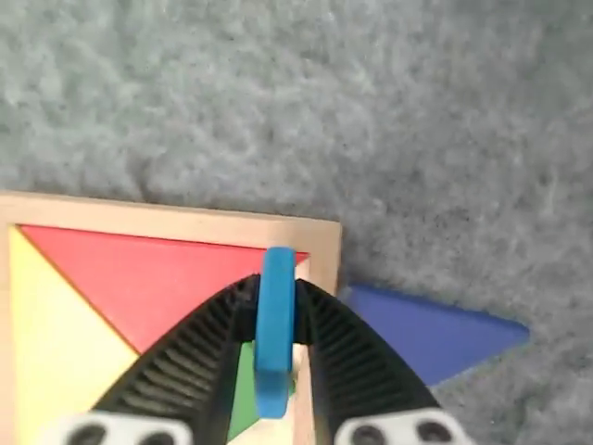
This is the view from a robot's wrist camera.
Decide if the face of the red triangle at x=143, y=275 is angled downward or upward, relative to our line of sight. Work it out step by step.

Normal (right, down, forward): x=-0.01, y=0.19, z=-0.98
Result: downward

